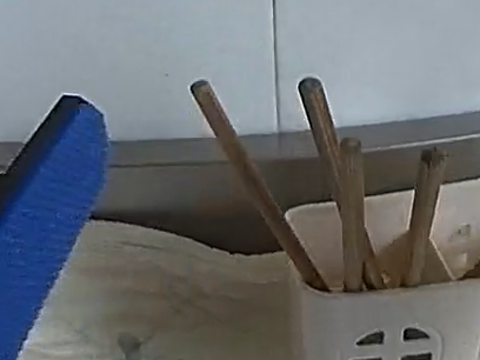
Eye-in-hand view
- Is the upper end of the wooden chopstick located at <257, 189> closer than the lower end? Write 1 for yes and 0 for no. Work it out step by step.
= Ends: upper <195, 82>; lower <322, 294>
Axis, lower to upper (right, down, forward): (-0.42, -0.73, -0.54)
Result: 1
